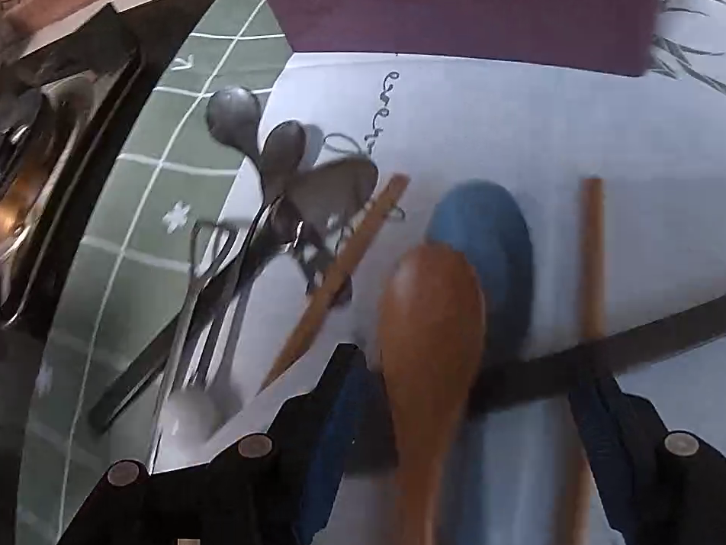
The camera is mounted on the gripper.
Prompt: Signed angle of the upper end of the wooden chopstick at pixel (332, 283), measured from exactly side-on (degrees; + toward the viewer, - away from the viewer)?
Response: -11

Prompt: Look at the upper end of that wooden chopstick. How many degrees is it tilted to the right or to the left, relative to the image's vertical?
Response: right by 32°

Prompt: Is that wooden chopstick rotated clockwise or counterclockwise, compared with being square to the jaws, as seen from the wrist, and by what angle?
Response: CW by 33°

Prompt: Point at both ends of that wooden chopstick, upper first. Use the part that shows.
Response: (402, 173) and (267, 394)

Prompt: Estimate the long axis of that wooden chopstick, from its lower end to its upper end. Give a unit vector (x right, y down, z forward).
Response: [0.51, -0.83, 0.23]

